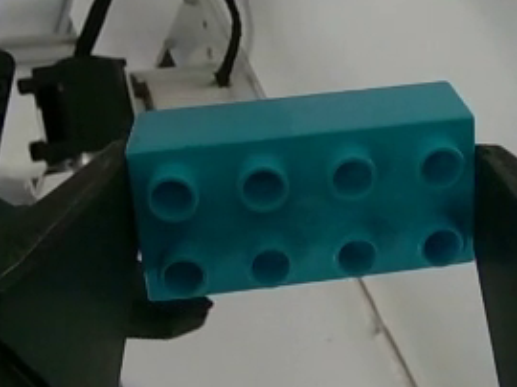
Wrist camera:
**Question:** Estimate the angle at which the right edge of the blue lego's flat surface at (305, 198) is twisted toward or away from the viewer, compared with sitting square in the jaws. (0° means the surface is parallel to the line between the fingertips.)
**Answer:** away by 6°

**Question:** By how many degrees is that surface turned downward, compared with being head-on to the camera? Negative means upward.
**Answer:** 22

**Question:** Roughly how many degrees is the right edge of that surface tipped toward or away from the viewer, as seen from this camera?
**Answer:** away by 6°

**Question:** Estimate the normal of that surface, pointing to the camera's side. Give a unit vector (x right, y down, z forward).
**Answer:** (0.03, 0.37, -0.93)

